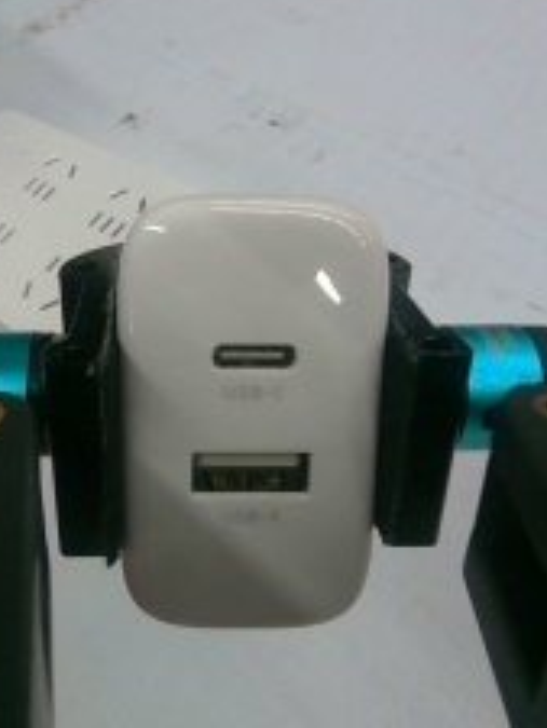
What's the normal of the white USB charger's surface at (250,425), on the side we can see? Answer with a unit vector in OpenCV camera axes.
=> (0.11, 0.19, -0.98)
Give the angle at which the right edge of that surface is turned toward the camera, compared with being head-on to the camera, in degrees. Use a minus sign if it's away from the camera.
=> -5
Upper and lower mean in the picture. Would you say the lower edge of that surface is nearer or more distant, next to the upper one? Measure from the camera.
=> More distant
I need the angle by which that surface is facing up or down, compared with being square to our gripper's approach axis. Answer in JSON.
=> {"direction": "up", "degrees": 9}
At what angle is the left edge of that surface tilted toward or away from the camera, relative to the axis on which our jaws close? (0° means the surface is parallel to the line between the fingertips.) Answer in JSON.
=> {"direction": "away", "degrees": 2}
